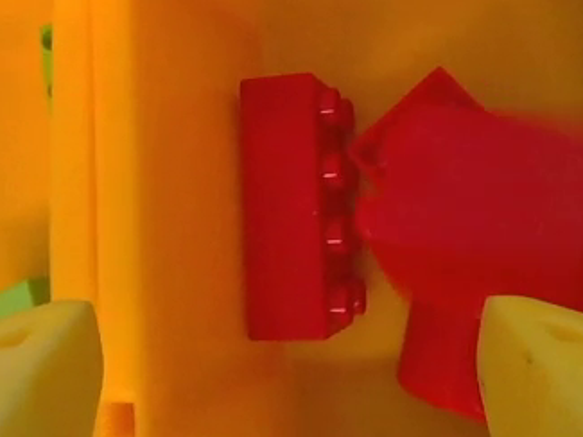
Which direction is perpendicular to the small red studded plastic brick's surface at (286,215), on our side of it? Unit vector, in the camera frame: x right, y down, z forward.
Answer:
(-0.33, 0.00, -0.94)
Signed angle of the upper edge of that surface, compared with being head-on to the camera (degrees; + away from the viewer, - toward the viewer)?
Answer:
0
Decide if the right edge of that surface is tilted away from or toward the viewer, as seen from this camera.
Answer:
toward
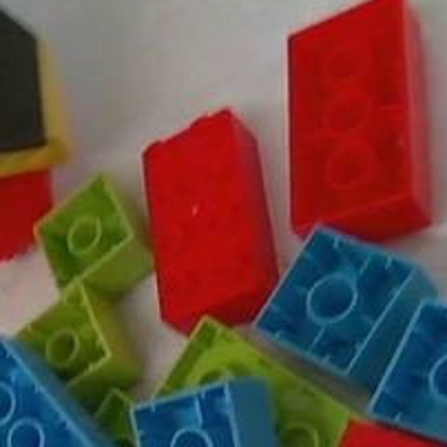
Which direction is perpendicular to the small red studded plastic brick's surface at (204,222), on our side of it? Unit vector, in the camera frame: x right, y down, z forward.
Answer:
(-0.44, -0.41, -0.80)
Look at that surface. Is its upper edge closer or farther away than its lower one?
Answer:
farther away
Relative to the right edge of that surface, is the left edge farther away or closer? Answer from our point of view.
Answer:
farther away
